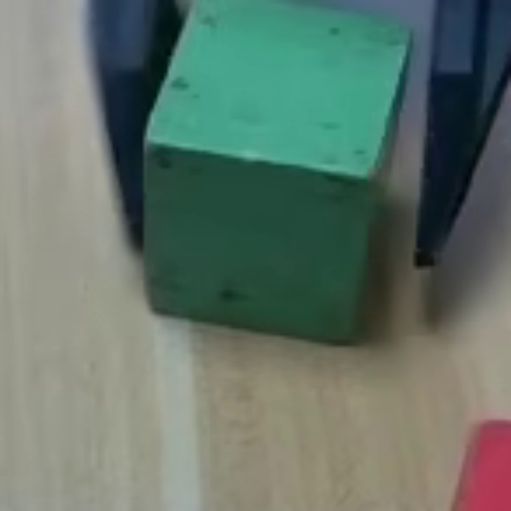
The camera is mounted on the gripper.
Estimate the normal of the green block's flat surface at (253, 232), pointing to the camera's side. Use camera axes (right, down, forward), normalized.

[-0.17, 0.60, -0.78]

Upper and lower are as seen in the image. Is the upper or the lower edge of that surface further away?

lower

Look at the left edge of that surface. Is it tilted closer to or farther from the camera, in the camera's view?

farther

